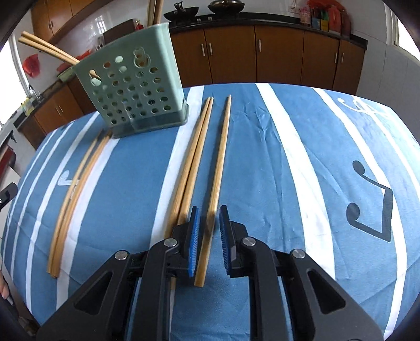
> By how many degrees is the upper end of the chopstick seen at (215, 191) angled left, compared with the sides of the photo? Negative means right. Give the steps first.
Ends: upper (230, 95); lower (198, 286)
Result: -9
